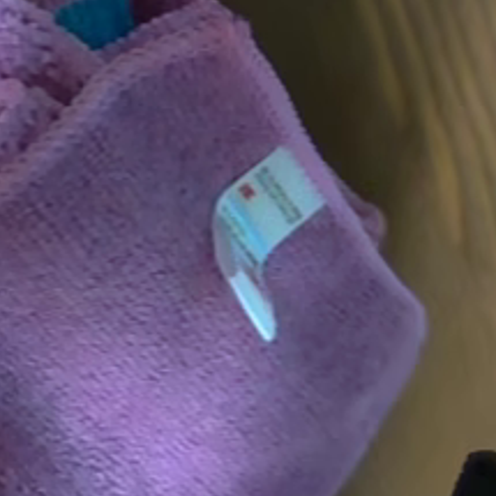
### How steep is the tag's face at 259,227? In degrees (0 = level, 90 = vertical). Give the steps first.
Normal (right, down, forward): x=0.60, y=0.25, z=-0.76
Up: x=0.53, y=0.26, z=-0.81
Result: 5 degrees

